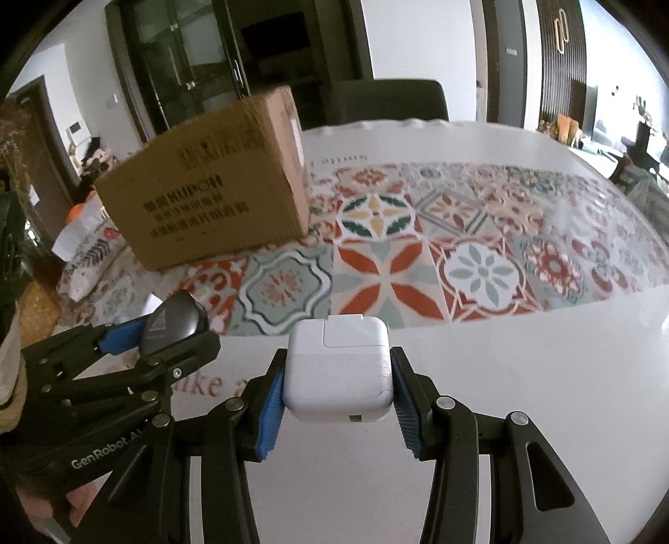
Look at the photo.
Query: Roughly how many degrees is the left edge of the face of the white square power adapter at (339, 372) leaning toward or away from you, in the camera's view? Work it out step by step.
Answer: Normal (right, down, forward): x=-0.09, y=-0.67, z=-0.73
Result: 4° away
